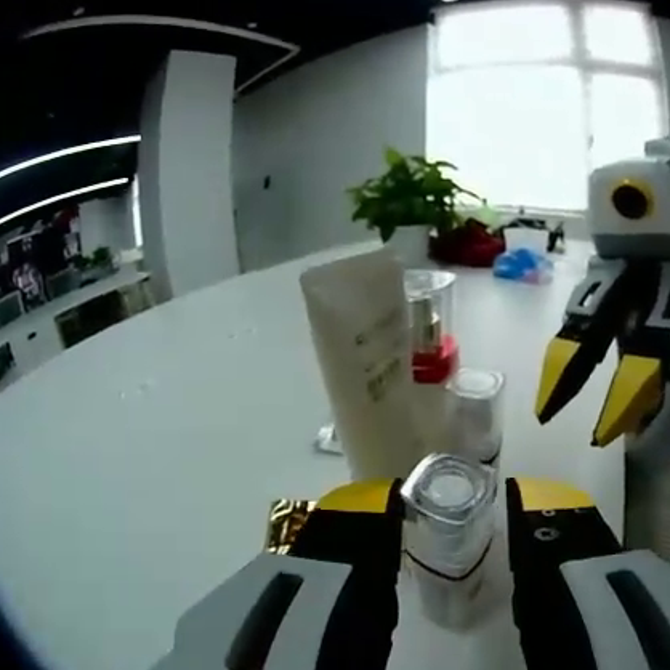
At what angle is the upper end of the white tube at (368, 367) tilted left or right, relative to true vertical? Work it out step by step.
Ends: upper (352, 254); lower (389, 479)
Axis, lower to upper (right, down, forward): x=-0.16, y=-0.95, z=-0.27
Up: x=-0.14, y=-0.92, z=-0.37
Result: 2° left
